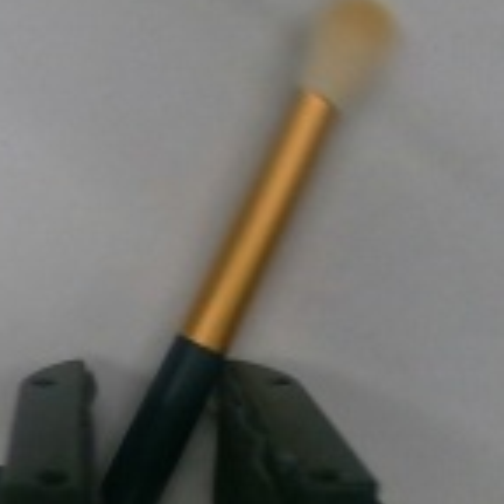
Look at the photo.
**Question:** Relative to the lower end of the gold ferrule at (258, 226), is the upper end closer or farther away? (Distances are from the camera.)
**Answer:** farther away

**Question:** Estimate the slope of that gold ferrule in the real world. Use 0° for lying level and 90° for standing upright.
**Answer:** 1°

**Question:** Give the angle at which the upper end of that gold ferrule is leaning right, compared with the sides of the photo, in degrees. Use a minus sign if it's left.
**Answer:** 27

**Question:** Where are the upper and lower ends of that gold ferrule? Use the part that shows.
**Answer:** (323, 98) and (199, 343)

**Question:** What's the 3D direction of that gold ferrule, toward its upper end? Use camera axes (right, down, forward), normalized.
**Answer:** x=0.44, y=-0.89, z=0.12

